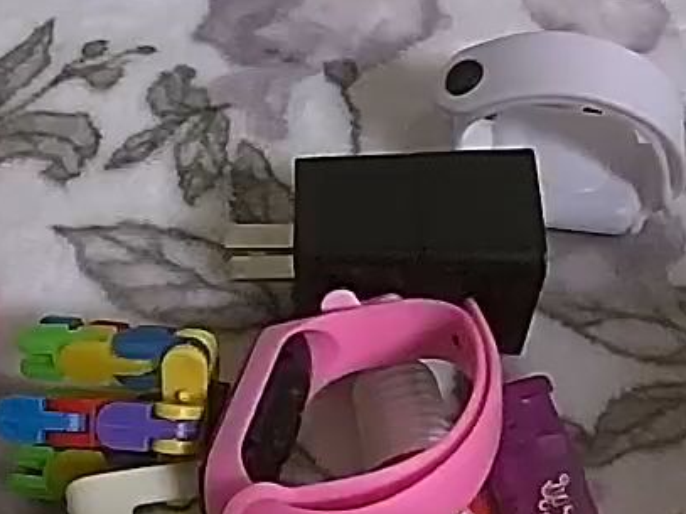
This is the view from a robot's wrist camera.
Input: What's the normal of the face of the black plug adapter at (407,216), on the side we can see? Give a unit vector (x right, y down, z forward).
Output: x=-0.05, y=-0.53, z=-0.85
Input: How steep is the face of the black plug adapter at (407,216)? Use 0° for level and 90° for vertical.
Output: 5 deg
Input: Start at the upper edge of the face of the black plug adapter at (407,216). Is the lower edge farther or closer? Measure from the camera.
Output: closer
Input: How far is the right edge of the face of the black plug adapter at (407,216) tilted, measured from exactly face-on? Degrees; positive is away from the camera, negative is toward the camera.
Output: 0
